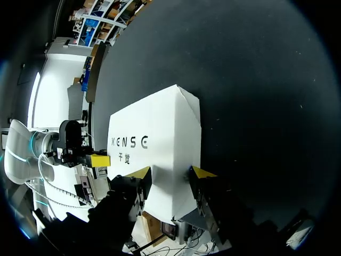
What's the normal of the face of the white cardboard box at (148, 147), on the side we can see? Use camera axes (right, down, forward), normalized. x=-0.66, y=-0.10, z=-0.75
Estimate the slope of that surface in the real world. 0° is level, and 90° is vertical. 5°
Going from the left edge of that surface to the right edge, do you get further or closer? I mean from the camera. Closer
